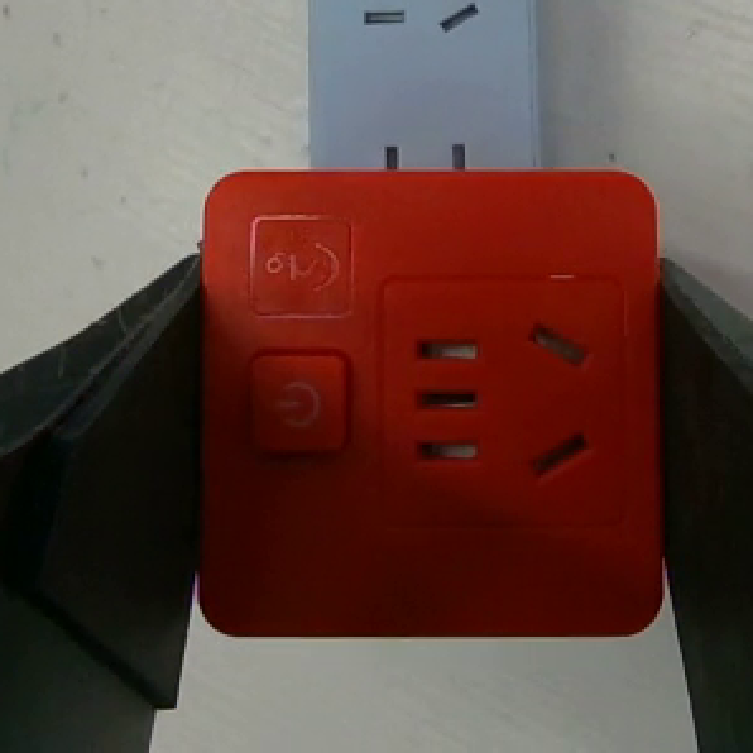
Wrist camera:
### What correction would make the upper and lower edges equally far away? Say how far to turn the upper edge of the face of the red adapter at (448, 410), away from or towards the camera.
Turn it away from the camera by 6°

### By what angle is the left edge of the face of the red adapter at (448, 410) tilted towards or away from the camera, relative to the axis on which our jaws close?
0°

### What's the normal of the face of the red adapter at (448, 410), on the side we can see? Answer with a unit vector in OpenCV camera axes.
[-0.06, 0.08, -0.99]

